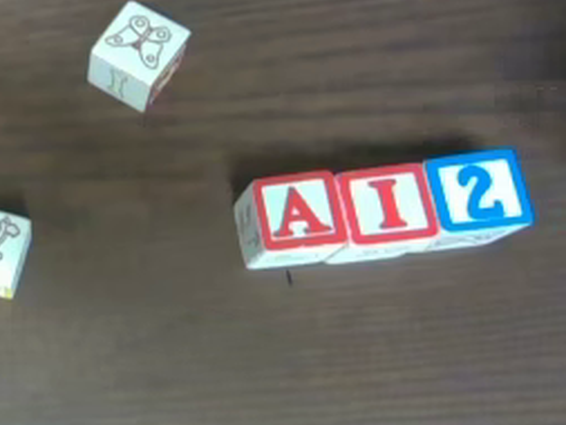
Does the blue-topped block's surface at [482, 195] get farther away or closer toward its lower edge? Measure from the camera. closer
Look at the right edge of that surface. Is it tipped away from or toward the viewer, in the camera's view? away from the viewer
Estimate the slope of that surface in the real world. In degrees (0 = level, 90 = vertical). 1°
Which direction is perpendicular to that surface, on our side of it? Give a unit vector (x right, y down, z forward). (0.25, -0.28, -0.93)
